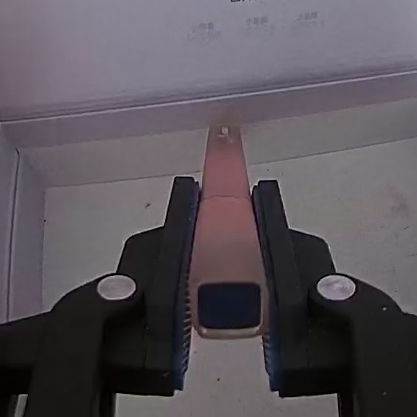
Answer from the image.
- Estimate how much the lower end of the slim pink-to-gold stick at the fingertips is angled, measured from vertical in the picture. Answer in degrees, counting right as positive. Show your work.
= Ends: lower x=226, y=337; upper x=226, y=127
Result: 0
